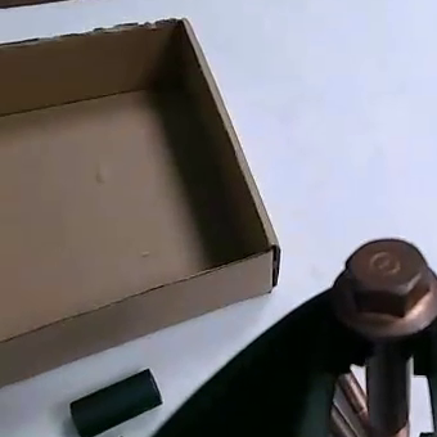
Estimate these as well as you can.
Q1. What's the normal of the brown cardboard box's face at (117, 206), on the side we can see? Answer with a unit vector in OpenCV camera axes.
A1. [-0.06, -0.46, -0.88]

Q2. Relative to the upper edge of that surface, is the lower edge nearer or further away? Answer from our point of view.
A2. Nearer.

